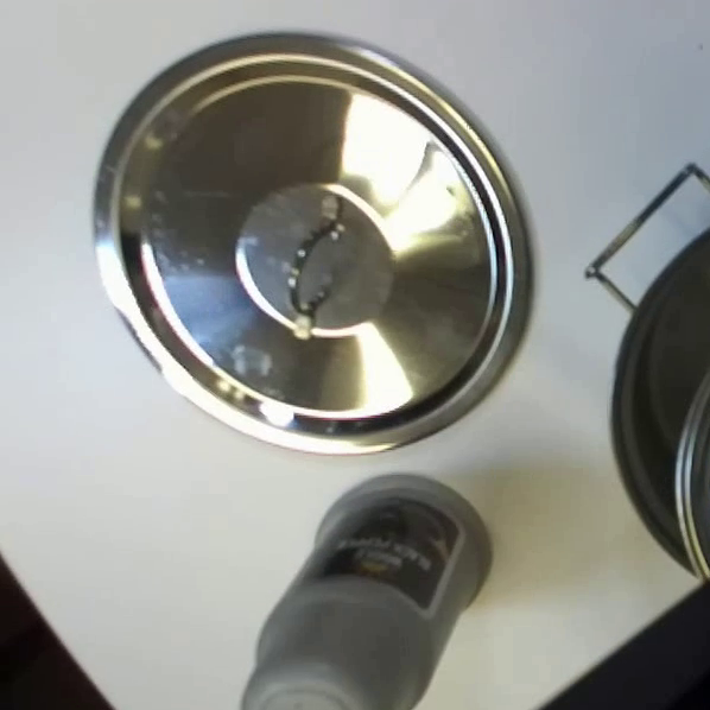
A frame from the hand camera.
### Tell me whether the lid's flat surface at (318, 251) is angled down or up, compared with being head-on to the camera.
down

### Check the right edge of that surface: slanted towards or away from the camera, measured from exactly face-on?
towards

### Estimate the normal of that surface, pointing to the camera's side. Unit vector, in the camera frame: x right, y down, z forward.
(-0.33, 0.26, -0.91)

